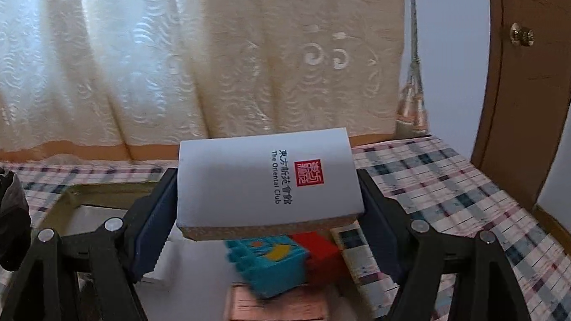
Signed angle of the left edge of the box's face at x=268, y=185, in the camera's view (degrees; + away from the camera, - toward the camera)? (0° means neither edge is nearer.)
5
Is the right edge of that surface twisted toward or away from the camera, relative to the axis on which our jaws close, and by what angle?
Toward by 6 degrees.
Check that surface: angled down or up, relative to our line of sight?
Up.
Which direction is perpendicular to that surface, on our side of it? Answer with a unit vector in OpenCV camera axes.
(-0.03, -0.43, -0.90)
